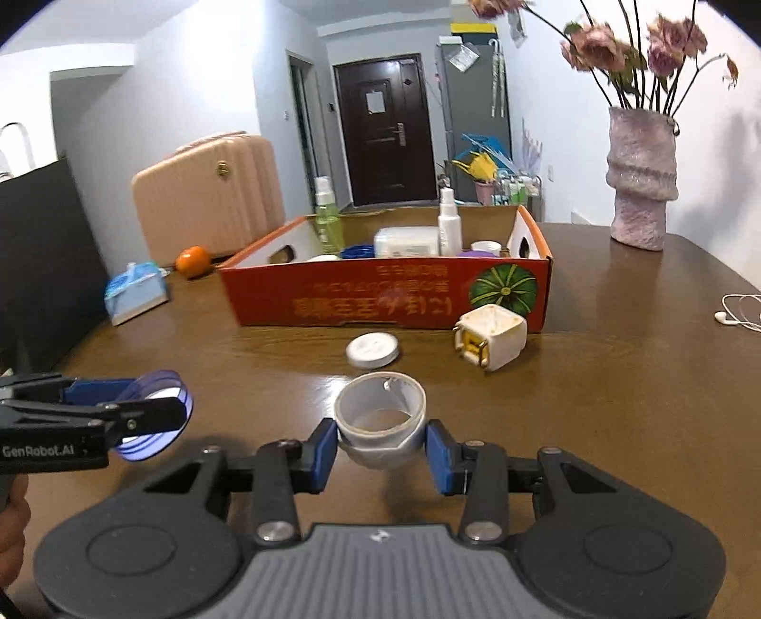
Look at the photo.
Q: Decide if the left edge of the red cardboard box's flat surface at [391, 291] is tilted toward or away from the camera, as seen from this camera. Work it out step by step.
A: Normal (right, down, forward): x=-0.25, y=0.50, z=-0.83
Result: Away
